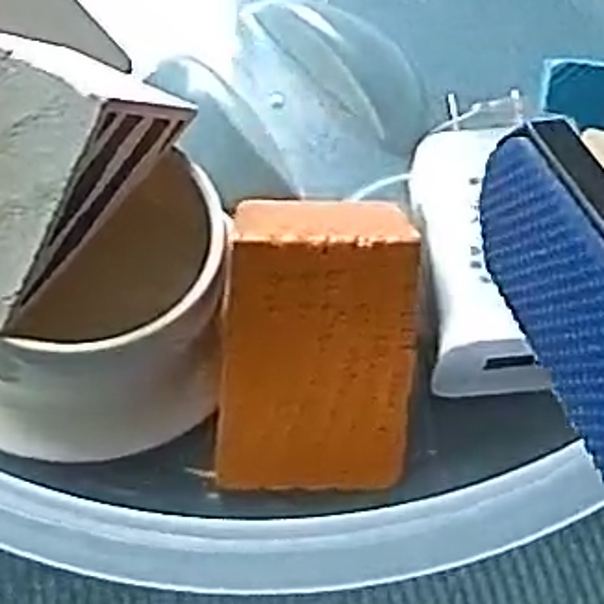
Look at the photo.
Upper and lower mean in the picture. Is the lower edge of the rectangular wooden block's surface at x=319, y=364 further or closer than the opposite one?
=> further
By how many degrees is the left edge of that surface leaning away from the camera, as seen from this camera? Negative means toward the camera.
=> -3
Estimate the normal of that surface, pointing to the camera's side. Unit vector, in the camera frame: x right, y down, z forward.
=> (0.03, 0.21, -0.98)
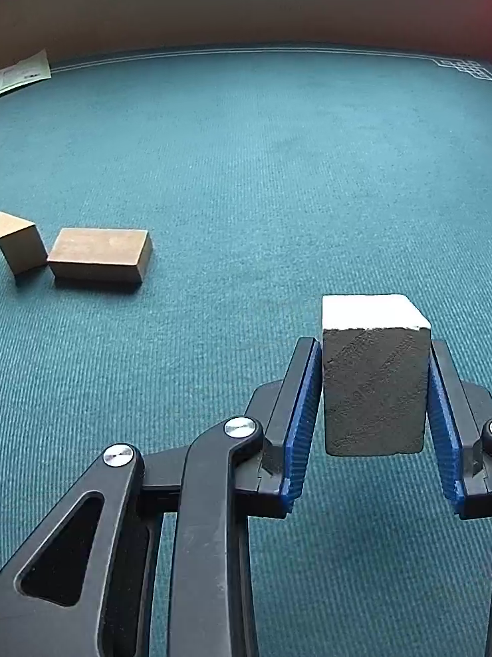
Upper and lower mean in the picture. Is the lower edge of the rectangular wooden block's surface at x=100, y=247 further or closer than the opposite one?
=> closer
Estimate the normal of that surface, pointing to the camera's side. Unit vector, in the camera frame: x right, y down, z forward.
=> (-0.06, -0.56, -0.83)
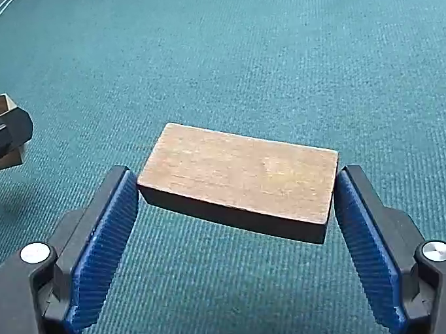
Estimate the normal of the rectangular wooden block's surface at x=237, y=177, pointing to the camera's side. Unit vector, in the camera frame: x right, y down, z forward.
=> (-0.14, -0.54, -0.83)
